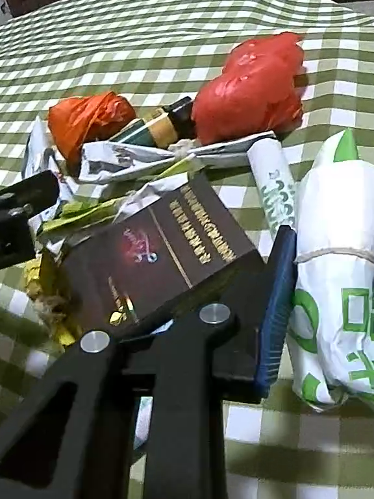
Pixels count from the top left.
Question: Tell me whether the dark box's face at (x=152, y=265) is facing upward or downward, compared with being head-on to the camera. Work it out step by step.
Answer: Normal (right, down, forward): (-0.35, -0.50, -0.79)
Result: Upward.

